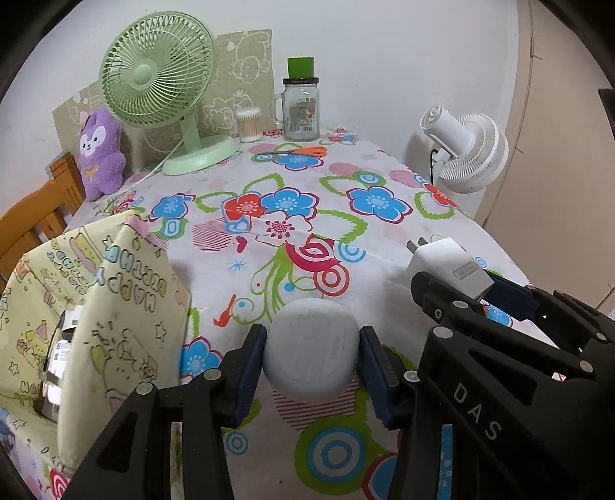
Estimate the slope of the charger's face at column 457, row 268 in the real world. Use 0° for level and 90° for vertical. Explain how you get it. Normal (right, down, forward): (0.01, -0.67, -0.74)
Up: (-0.02, -0.72, -0.70)
Result: 4 degrees
